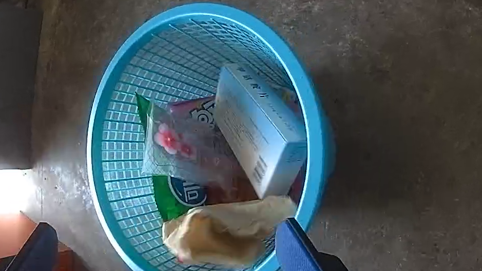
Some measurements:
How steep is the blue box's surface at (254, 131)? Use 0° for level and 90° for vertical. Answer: 23°.
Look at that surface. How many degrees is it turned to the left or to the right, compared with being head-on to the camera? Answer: Left by 50°.
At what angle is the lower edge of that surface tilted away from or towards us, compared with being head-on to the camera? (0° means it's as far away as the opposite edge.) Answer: Away by 7°.
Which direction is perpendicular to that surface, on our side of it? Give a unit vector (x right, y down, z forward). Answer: (-0.79, 0.08, -0.61)
